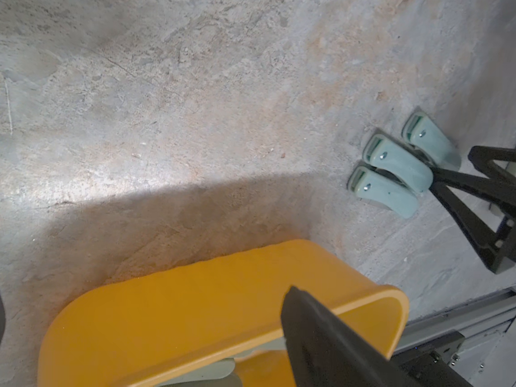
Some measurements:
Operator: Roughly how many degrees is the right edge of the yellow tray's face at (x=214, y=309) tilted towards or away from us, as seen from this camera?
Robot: 7 deg away
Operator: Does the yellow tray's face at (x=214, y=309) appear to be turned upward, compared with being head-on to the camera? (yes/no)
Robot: yes
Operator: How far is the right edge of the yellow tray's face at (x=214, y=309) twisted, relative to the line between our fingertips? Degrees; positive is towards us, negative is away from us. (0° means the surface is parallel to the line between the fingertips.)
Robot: 0
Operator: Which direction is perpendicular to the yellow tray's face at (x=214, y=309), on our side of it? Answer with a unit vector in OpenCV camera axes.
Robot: x=0.09, y=-0.93, z=-0.35
